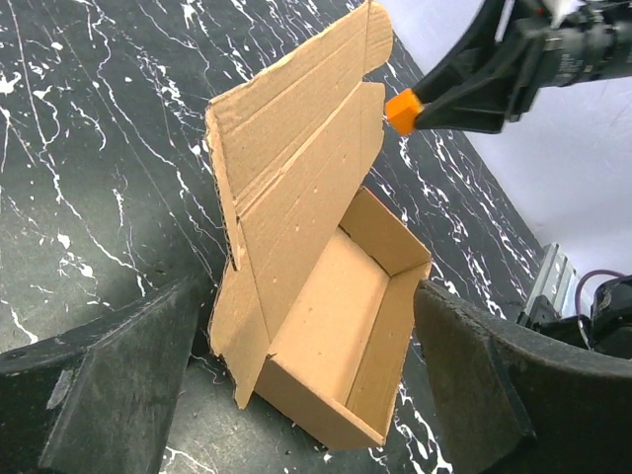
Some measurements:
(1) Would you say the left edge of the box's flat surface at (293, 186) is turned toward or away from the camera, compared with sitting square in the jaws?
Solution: Toward.
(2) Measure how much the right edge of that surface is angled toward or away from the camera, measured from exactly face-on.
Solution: Away by 66°.
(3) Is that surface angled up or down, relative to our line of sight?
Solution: Down.
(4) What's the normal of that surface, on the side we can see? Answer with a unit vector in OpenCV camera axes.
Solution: [0.92, 0.19, -0.33]
